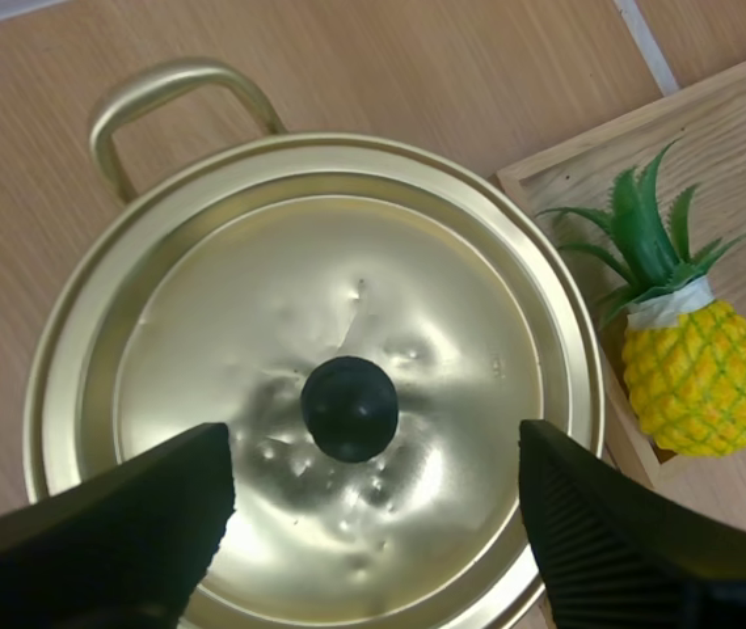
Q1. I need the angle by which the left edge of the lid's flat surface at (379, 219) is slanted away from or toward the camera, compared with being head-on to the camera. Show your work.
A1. Normal (right, down, forward): [0.11, -0.09, -0.99]
Result: 7 degrees toward.

